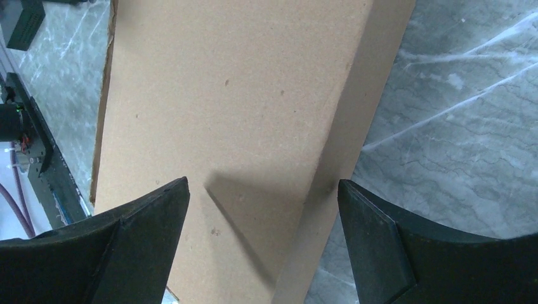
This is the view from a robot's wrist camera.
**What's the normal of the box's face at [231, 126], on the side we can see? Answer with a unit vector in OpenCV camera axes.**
x=-0.56, y=0.06, z=-0.83

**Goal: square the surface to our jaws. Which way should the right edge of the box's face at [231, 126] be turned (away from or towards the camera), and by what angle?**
turn it away from the camera by 33°

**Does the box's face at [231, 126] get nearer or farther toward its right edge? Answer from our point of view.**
nearer

